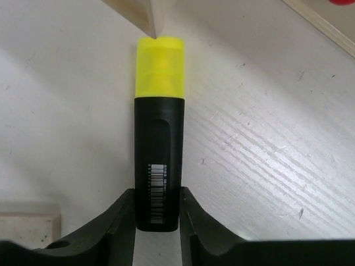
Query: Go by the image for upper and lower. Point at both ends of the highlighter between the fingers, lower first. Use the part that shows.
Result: (159, 231) and (159, 36)
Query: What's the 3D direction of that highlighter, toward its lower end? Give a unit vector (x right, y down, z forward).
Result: [0.00, 1.00, -0.06]
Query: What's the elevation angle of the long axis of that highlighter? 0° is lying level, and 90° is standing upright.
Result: 1°.
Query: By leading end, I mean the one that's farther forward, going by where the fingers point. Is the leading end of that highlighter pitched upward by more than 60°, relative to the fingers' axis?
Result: No.
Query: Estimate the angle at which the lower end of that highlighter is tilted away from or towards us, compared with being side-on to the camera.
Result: 3° towards us.
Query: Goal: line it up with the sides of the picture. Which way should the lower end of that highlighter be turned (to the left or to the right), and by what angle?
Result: 0°.
